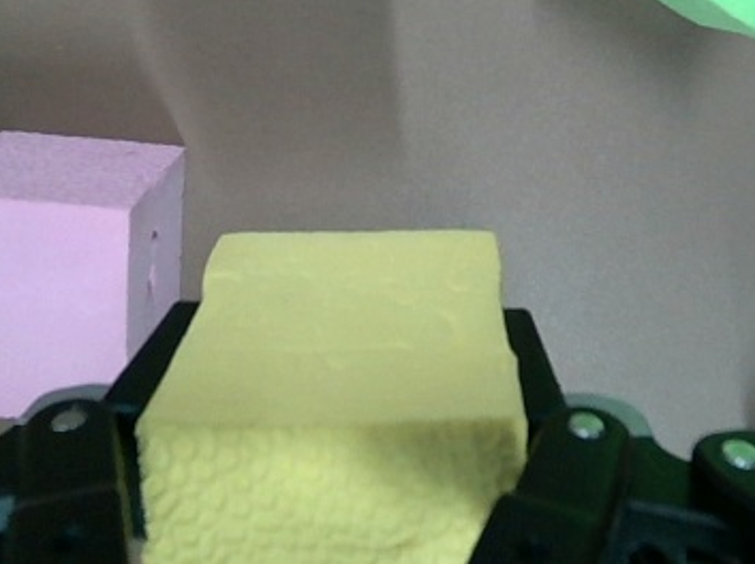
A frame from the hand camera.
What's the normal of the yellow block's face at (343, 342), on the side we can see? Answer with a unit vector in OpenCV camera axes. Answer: (-0.01, -0.89, -0.45)
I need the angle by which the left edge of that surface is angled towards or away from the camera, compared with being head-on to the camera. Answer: 3° away.
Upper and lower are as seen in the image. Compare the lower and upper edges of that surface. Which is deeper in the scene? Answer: Upper.
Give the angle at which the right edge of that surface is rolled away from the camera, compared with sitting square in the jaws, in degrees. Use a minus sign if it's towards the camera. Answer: 1
